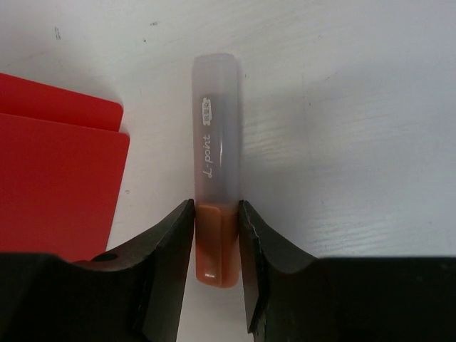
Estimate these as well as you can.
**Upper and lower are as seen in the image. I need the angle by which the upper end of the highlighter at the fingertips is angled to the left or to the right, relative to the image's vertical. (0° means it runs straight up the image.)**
0°

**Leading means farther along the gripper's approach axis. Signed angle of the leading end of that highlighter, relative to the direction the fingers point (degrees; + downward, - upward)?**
-40

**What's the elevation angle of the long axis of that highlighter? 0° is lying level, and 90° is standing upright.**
6°

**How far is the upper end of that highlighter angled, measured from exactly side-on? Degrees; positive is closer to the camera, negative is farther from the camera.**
0

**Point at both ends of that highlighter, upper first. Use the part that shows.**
(x=216, y=54) and (x=215, y=287)

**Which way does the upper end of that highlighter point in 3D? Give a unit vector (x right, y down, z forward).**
[0.00, -1.00, 0.00]

